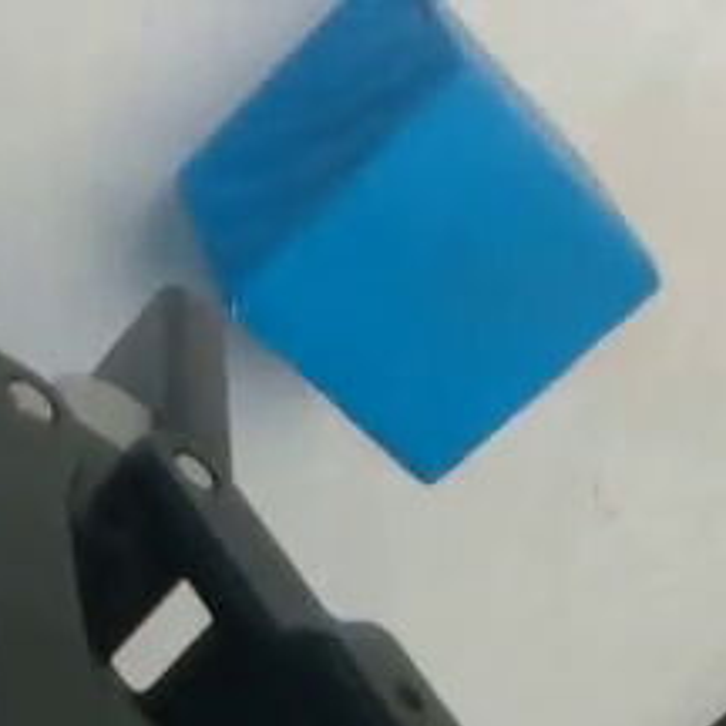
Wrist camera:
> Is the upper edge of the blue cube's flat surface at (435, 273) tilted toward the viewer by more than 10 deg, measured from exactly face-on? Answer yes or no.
Yes.
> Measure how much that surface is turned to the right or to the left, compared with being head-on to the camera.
15 deg right.
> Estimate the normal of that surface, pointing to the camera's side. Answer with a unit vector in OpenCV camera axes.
(0.20, 0.51, -0.84)
